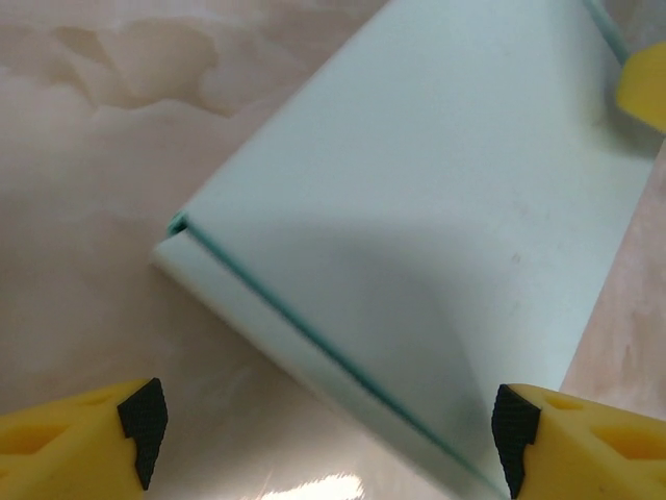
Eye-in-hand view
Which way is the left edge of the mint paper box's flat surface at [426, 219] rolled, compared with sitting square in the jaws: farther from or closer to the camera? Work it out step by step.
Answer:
Normal (right, down, forward): x=0.43, y=-0.09, z=-0.90
Line between the fingertips: x=1.00, y=0.01, z=0.01
Result: closer
